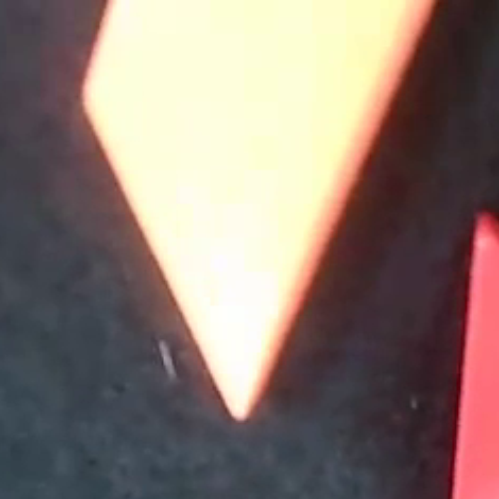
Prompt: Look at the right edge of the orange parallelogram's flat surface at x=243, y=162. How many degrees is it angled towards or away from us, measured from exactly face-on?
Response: towards by 19 degrees

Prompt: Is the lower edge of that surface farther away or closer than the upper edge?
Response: farther away

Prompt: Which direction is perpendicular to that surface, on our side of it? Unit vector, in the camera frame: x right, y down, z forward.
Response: [-0.32, 0.24, -0.92]

